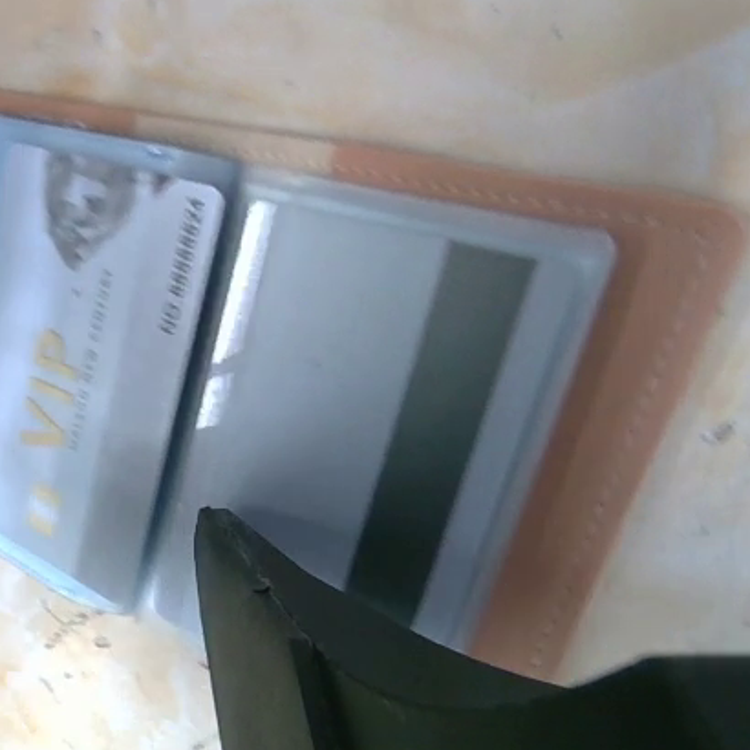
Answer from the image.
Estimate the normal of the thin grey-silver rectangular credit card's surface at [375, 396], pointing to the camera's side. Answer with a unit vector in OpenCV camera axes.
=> [-0.28, 0.05, -0.96]
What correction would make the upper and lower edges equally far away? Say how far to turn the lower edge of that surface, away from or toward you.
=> Turn it 4° toward me.
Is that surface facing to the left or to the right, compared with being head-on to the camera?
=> To the left.
